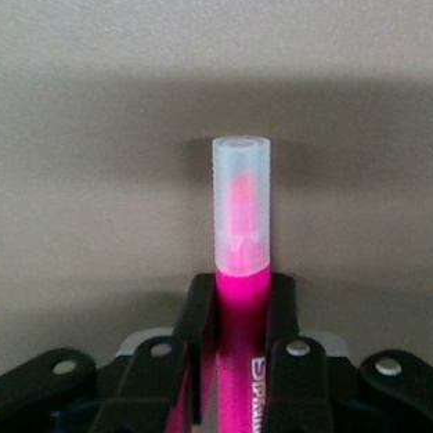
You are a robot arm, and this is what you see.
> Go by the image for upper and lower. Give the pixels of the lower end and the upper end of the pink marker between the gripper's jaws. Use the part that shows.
(241, 432) and (242, 137)
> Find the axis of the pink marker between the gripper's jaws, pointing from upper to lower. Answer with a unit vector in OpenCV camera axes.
[0.01, 0.93, 0.36]
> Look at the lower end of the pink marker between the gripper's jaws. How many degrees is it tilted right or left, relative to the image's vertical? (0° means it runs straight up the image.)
0°
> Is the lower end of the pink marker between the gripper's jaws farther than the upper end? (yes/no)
yes
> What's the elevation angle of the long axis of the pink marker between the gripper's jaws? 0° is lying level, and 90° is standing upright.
0°
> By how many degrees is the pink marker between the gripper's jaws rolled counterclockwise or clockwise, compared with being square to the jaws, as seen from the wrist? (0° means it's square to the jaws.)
2° clockwise
